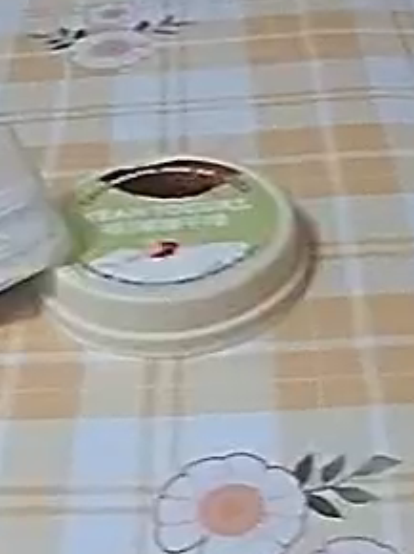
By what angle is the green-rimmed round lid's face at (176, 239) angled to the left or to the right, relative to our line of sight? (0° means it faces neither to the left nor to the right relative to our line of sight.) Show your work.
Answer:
Normal (right, down, forward): x=-0.05, y=-0.78, z=-0.62
Result: Left by 7°.
